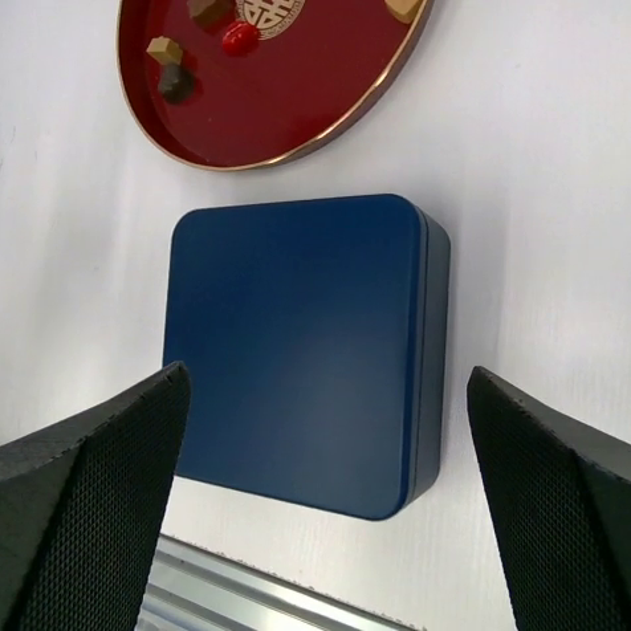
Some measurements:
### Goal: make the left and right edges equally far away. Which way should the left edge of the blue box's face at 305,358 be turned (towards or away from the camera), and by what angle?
turn it towards the camera by 30 deg

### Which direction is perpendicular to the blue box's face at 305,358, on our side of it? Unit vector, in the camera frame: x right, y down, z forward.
[-0.48, -0.07, -0.88]

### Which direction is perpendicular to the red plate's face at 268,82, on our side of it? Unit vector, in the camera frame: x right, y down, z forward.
[-0.49, -0.08, -0.87]

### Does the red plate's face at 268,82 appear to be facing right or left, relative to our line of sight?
left

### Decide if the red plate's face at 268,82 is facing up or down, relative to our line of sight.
up

